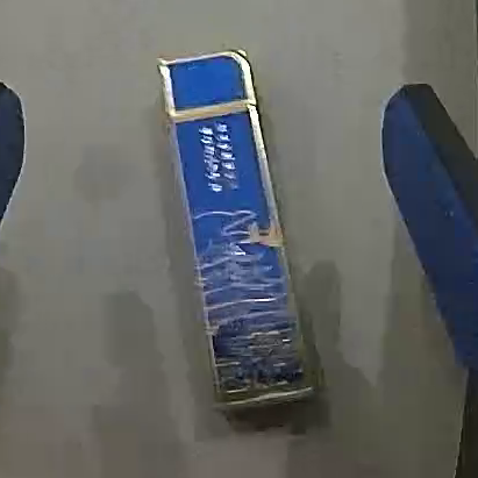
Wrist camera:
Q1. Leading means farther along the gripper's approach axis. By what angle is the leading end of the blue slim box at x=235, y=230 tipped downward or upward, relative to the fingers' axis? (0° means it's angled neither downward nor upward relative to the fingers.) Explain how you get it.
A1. Ends: upper x=205, y=53; lower x=266, y=405
Axis, lower to upper (right, down, forward): x=-0.17, y=-0.97, z=0.18
Fingers: x=-0.05, y=-0.65, z=0.76
Result: upward by 38 degrees

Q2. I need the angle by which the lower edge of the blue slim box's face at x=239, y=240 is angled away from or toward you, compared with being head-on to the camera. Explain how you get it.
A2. Normal (right, down, forward): x=0.02, y=-0.18, z=-0.98
Result: toward me by 11 degrees

